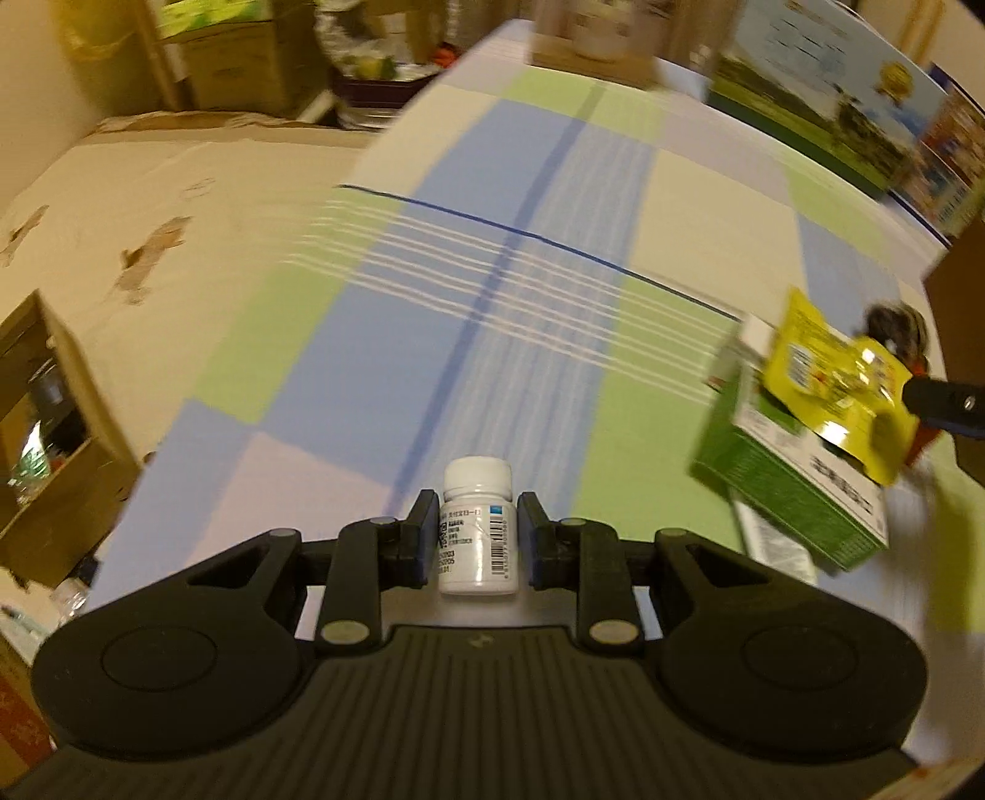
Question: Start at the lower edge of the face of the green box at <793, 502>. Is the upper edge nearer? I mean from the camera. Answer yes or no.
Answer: Yes

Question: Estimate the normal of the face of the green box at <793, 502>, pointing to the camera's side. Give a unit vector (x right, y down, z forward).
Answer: [-0.52, 0.54, -0.67]

